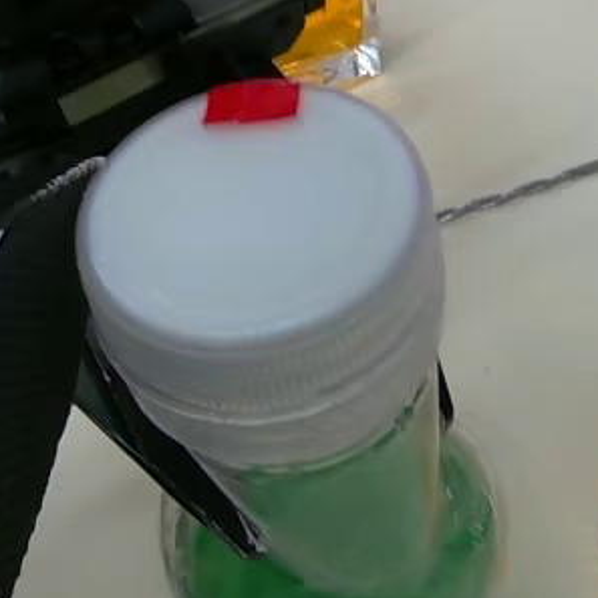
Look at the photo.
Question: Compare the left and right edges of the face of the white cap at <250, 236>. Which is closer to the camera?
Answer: right

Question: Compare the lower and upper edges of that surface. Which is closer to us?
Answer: lower

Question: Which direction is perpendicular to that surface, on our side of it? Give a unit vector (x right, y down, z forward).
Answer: [-0.14, -0.54, -0.83]

